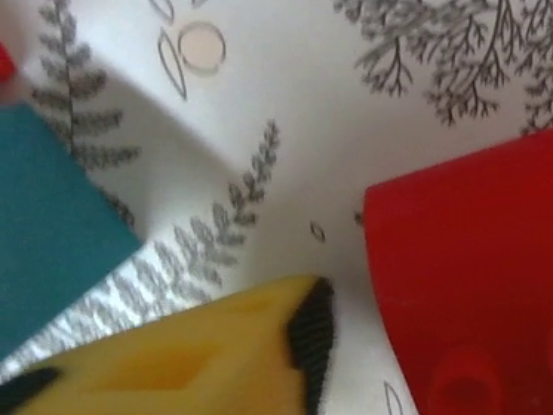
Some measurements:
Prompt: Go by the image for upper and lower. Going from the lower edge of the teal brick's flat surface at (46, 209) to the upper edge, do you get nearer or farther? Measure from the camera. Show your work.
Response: Normal (right, down, forward): (0.77, -0.49, -0.42)
Result: farther

